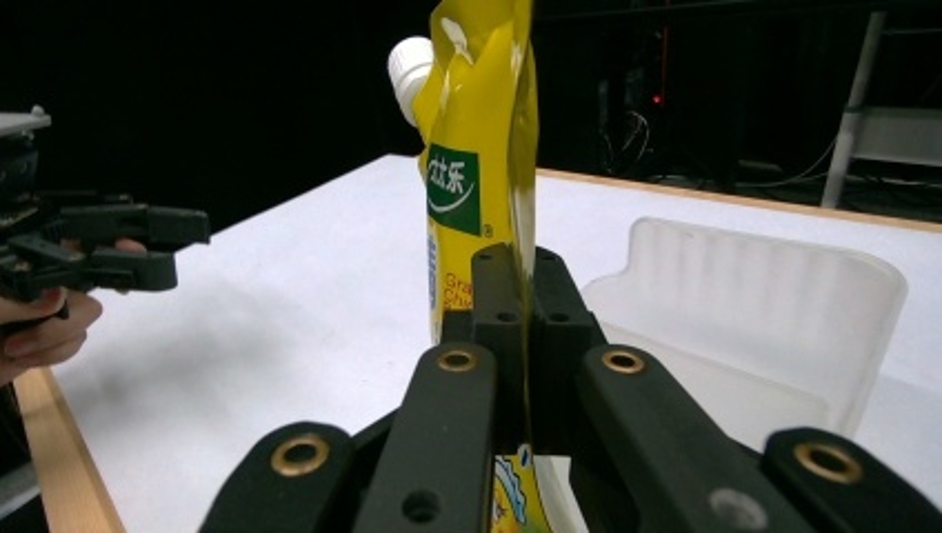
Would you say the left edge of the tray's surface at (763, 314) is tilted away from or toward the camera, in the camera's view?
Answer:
Away
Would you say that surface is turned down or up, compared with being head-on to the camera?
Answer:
Down
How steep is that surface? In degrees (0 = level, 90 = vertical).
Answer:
81 degrees
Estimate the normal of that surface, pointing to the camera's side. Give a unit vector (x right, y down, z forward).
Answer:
[-0.71, 0.33, -0.62]
